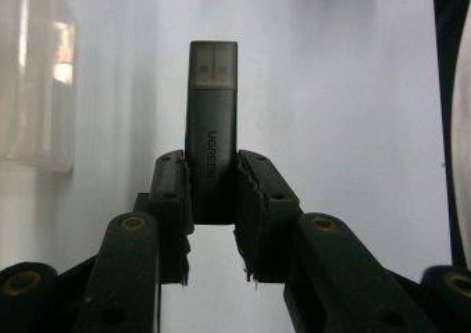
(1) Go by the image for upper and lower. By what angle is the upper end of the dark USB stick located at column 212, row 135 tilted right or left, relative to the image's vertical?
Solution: 0 degrees
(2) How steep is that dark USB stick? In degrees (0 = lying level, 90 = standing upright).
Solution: 12 degrees
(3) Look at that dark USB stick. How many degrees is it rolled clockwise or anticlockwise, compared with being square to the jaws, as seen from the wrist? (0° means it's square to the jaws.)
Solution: 0 degrees
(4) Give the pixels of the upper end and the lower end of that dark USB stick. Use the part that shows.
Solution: column 212, row 41 and column 211, row 224
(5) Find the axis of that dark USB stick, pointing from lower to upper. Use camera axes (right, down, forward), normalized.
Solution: x=0.02, y=-0.99, z=-0.13
